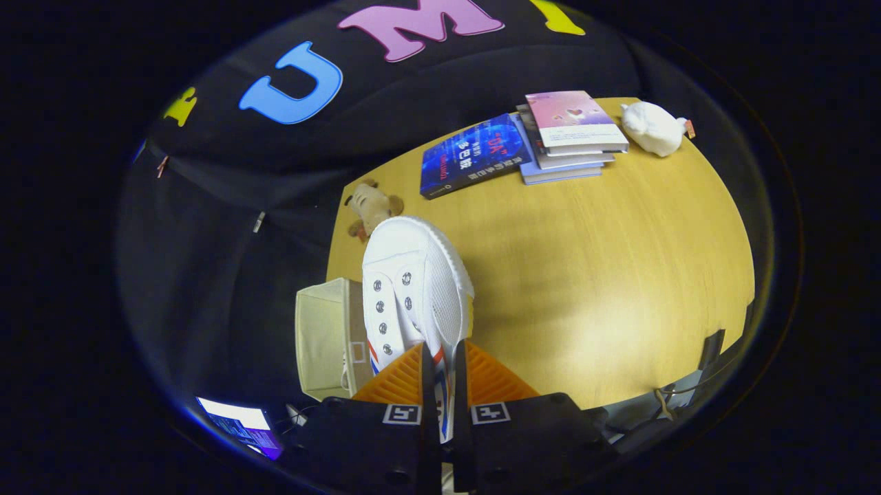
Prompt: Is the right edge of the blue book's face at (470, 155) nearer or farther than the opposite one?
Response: Nearer.

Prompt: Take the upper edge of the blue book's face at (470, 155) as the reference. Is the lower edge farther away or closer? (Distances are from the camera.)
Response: Closer.

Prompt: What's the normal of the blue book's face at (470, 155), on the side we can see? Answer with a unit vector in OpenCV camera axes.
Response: x=-0.64, y=-0.30, z=-0.71

